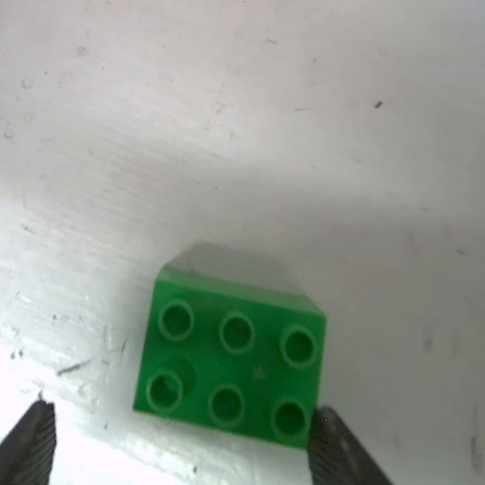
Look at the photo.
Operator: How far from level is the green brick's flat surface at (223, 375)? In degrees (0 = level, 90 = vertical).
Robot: 8°
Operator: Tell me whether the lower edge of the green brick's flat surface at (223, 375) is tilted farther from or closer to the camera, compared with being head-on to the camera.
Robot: Farther
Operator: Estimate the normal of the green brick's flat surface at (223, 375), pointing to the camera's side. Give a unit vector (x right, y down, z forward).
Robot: [0.10, 0.11, -0.99]
